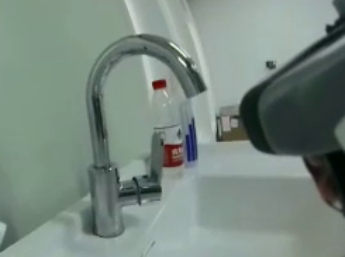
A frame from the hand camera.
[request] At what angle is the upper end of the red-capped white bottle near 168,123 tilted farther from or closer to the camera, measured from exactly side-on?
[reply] 0 deg
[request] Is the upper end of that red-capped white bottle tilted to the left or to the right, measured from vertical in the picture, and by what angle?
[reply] 14 deg to the left
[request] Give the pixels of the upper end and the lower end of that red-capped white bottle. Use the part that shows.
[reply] 155,80 and 177,167
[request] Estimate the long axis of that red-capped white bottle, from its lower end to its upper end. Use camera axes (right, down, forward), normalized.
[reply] x=-0.24, y=-0.97, z=-0.03
